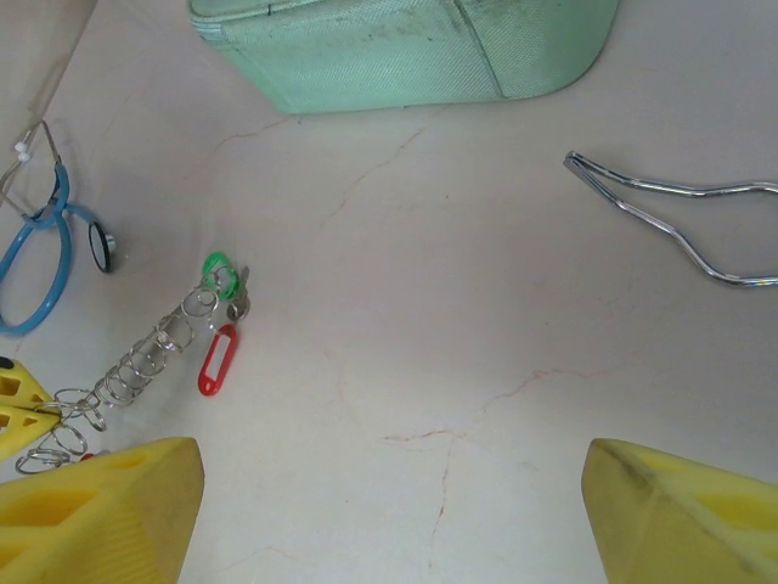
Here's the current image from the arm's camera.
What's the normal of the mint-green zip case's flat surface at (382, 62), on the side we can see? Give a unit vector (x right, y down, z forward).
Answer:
[-0.30, 0.93, -0.21]
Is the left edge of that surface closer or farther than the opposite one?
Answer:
farther
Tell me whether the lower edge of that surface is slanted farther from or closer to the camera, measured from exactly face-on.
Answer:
farther from the camera
